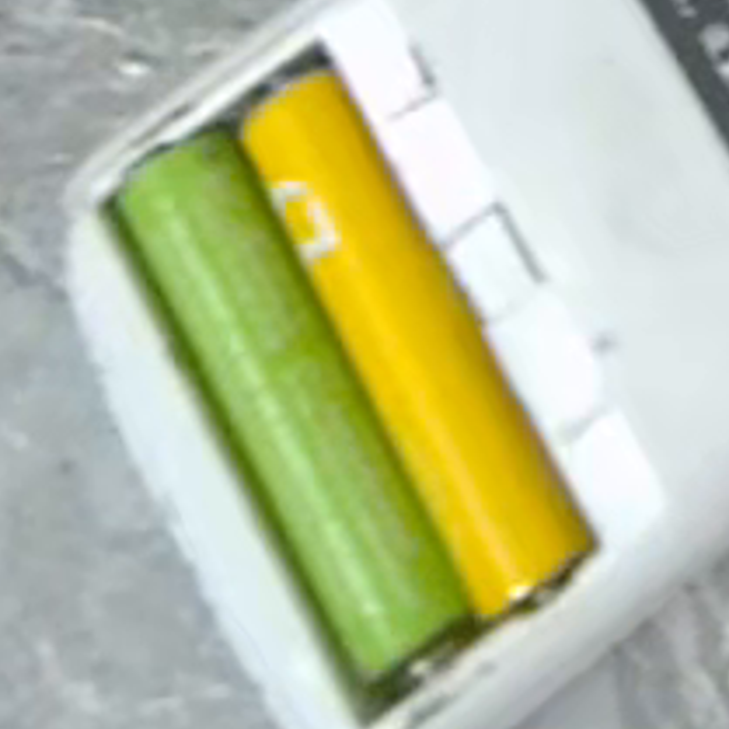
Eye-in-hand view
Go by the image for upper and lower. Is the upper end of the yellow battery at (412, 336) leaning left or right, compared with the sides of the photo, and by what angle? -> 27 degrees left
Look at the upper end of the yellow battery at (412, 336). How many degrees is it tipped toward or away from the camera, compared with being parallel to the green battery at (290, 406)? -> 0 degrees
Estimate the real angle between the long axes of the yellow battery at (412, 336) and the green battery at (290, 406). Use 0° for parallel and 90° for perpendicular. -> 1 degree
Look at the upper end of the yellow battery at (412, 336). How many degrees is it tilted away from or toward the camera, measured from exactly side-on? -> 11 degrees away
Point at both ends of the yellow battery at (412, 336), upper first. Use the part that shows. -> (283, 83) and (544, 595)
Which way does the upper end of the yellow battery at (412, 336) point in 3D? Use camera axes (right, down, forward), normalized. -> (-0.48, -0.86, 0.19)
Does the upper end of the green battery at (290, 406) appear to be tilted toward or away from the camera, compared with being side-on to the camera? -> Away
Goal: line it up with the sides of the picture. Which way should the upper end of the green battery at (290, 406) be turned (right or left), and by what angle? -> Turn it 26 degrees right
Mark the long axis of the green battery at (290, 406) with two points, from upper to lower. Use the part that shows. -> (163, 150) and (420, 667)
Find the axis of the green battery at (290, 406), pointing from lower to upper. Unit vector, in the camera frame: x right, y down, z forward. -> (-0.49, -0.85, 0.19)
